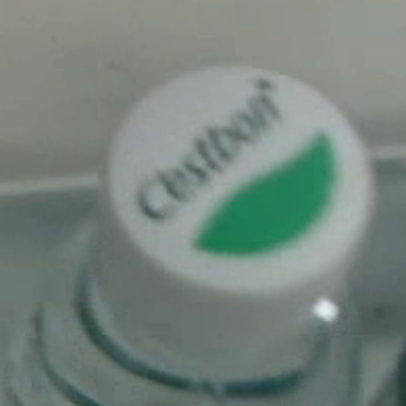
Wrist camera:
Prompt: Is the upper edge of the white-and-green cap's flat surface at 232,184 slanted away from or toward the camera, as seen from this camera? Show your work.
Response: Normal (right, down, forward): x=0.13, y=-0.49, z=-0.86
Result: away

